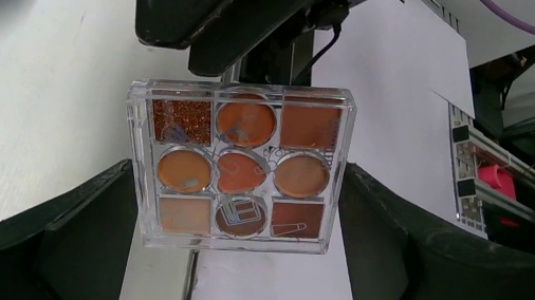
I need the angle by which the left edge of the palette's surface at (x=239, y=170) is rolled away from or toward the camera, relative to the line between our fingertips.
Toward by 1°
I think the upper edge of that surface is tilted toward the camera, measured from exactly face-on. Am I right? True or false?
True
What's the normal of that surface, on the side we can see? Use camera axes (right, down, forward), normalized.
x=0.03, y=0.56, z=-0.83
